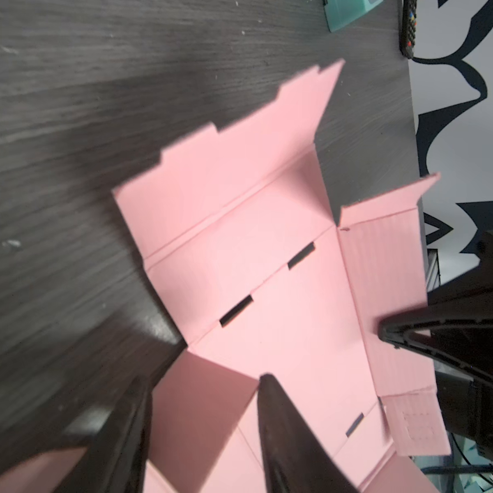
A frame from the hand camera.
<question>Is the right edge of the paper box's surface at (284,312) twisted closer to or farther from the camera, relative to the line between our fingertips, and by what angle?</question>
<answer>25° farther</answer>
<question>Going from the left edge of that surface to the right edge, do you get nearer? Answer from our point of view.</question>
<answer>no</answer>
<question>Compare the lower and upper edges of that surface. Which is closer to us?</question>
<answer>upper</answer>
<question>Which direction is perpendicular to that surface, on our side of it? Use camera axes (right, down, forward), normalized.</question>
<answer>x=0.56, y=0.19, z=-0.80</answer>
